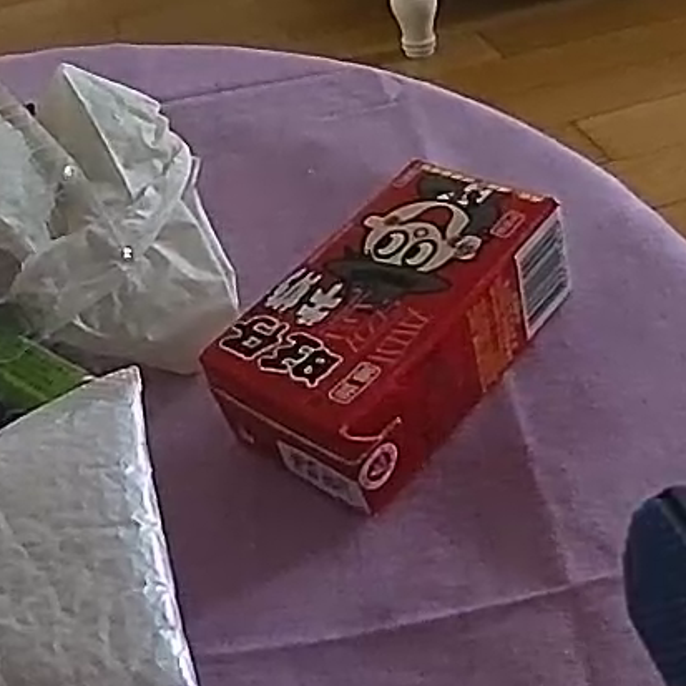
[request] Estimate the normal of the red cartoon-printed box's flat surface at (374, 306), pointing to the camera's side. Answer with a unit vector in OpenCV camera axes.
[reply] (-0.25, -0.66, -0.70)
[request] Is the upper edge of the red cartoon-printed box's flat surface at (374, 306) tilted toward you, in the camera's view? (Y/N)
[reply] N
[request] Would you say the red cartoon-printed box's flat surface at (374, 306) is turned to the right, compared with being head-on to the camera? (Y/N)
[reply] N
